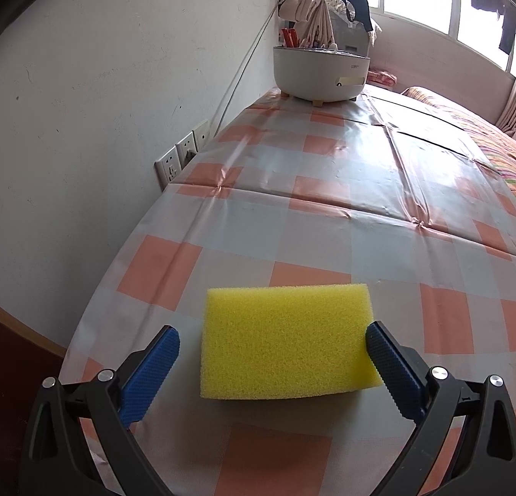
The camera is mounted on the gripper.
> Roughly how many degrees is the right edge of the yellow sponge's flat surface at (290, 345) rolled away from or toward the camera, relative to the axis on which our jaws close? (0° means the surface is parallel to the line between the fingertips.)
0 deg.
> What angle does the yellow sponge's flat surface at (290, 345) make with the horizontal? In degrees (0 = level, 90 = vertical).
5 deg.
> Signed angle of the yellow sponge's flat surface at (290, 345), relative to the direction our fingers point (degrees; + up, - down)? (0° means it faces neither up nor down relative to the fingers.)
46
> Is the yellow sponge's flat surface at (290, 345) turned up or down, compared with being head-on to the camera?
Up.
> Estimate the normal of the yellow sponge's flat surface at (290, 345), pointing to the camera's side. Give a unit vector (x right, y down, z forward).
[-0.03, -0.54, -0.84]
